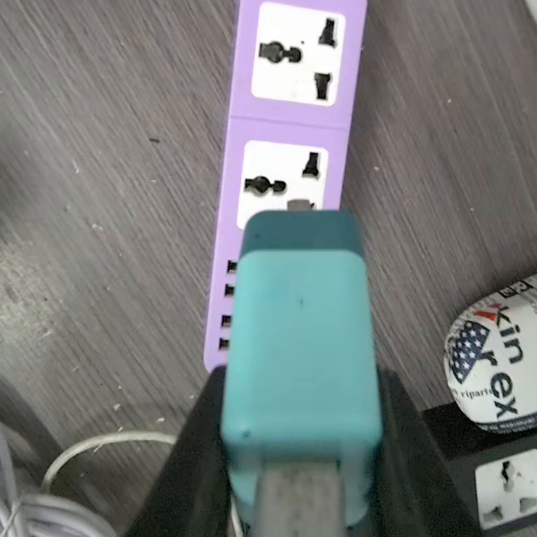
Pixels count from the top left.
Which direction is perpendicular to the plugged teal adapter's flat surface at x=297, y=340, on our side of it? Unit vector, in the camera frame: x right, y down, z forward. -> (0.02, -0.55, -0.84)
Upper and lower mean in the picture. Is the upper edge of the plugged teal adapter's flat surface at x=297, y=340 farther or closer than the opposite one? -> Farther
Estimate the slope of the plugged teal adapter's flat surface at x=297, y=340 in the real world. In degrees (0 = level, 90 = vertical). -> 57°
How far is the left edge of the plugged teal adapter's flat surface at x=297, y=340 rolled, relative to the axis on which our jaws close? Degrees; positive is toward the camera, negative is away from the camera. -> 5
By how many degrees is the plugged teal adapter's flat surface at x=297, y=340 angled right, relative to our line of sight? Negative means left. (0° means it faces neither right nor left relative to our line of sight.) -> 4
